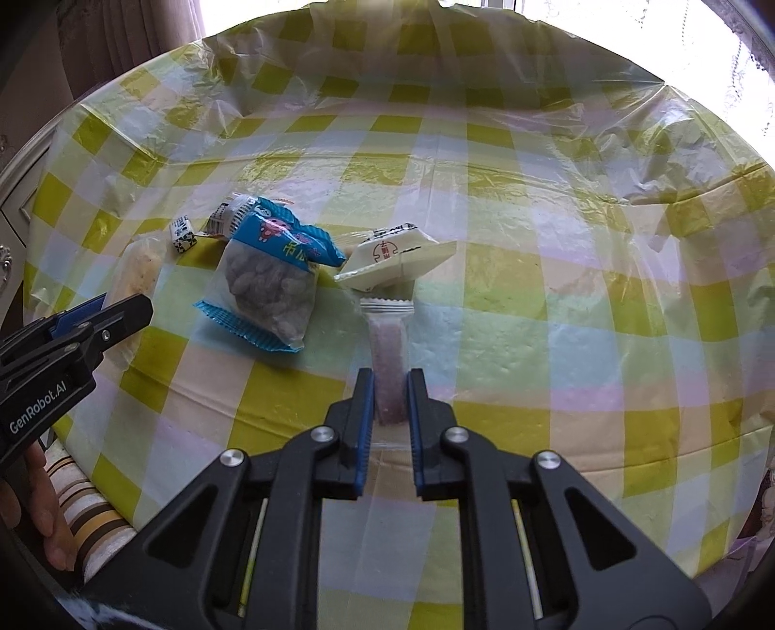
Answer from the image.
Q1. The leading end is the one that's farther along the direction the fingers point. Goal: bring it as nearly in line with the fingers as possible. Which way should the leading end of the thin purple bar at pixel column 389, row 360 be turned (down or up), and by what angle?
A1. turn it down by 55 degrees

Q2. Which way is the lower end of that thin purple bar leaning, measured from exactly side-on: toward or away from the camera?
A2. toward

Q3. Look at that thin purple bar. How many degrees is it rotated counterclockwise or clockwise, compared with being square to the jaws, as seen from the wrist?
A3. counterclockwise by 4 degrees

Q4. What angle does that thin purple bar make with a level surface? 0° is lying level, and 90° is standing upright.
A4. 12 degrees

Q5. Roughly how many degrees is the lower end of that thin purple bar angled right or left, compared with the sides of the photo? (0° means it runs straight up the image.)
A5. right by 3 degrees

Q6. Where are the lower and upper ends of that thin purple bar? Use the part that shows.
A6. column 393, row 424 and column 386, row 296

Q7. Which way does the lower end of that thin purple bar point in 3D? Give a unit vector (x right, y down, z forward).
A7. x=0.05, y=0.95, z=-0.31

